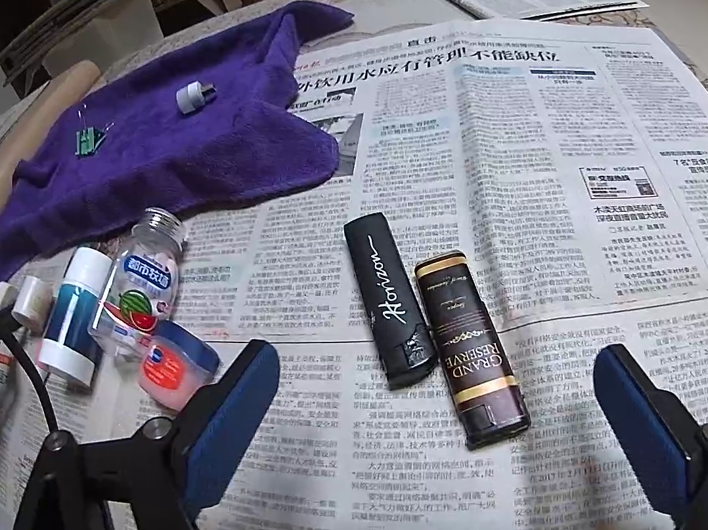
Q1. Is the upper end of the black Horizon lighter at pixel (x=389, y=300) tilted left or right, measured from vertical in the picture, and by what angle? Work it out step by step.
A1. Ends: upper (x=363, y=215); lower (x=416, y=384)
Result: 17° left

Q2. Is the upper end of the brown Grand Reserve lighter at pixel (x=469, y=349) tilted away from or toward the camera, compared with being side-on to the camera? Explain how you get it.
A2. Ends: upper (x=437, y=256); lower (x=501, y=441)
Axis, lower to upper (right, down, forward): x=-0.15, y=-0.80, z=0.58
Result: Away

